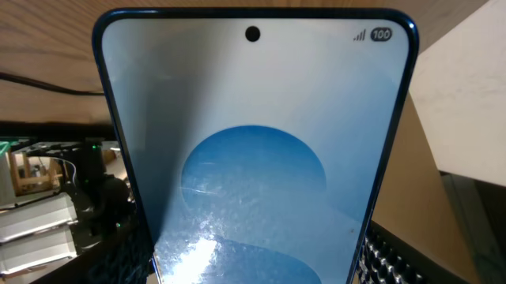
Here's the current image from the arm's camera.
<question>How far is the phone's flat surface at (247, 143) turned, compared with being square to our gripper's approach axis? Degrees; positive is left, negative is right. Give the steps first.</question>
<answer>Normal (right, down, forward): x=-0.03, y=0.43, z=-0.90
Fingers: x=0.01, y=-0.44, z=0.90
Result: 1</answer>
